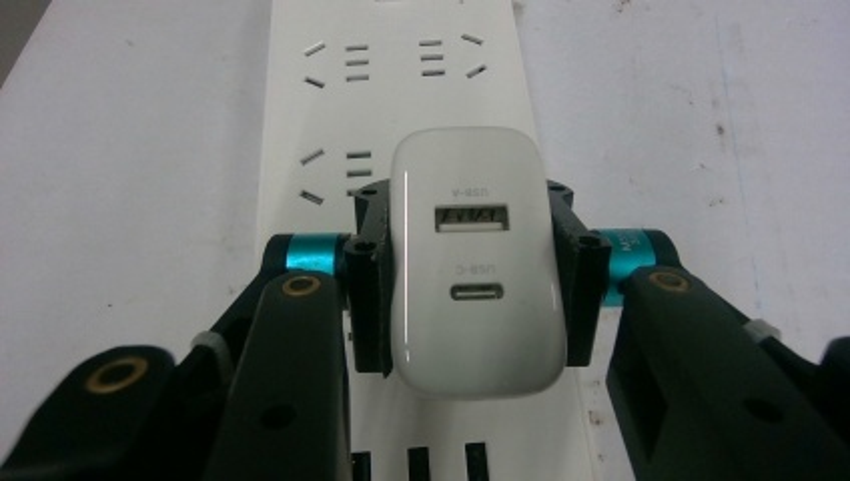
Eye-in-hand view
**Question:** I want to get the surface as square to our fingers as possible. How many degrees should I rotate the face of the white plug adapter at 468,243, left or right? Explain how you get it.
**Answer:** Normal (right, down, forward): [-0.05, -0.32, -0.94]
Fingers: [-0.01, -0.30, 0.96]
Result: turn it 4° right

